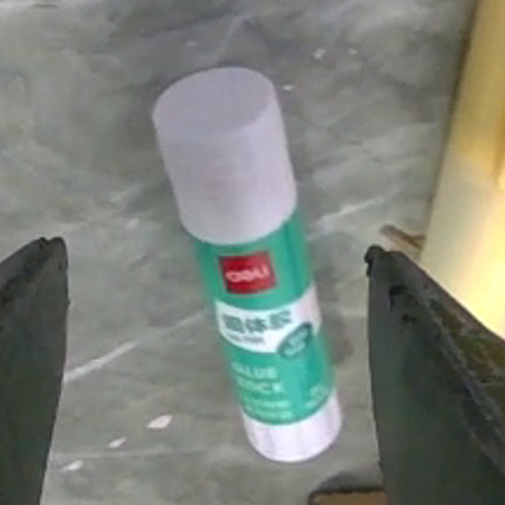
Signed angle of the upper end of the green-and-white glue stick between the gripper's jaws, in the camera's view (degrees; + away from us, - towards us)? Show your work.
Ends: upper (207, 70); lower (300, 460)
Axis, lower to upper (right, down, forward): [-0.18, -0.74, -0.65]
Result: -43
